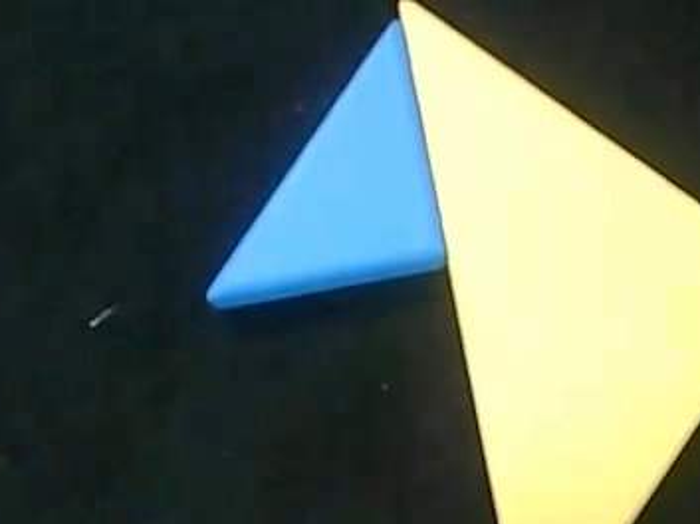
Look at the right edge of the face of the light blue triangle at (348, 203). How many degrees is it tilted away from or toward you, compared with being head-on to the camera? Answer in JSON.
{"direction": "toward", "degrees": 4}
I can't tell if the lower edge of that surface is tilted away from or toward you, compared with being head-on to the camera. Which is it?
Toward
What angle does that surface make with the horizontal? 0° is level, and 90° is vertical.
3 deg
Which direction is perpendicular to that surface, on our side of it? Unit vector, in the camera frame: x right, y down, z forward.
[-0.07, -0.25, -0.97]
